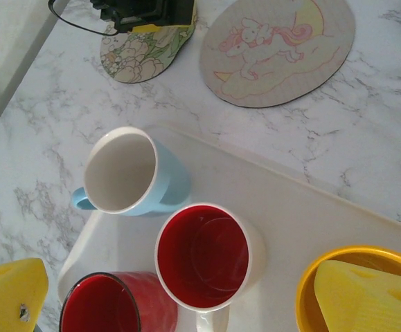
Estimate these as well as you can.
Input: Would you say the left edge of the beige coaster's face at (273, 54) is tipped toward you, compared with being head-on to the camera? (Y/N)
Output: N
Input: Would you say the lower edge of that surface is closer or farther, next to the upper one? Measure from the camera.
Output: Closer.
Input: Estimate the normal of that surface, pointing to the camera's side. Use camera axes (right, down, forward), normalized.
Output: x=-0.35, y=-0.28, z=-0.89
